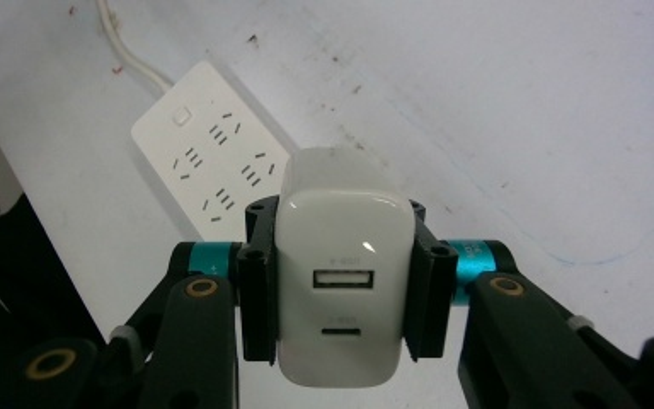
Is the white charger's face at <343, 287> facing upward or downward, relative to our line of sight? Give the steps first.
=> Normal (right, down, forward): x=0.06, y=0.30, z=-0.95
Result: Down
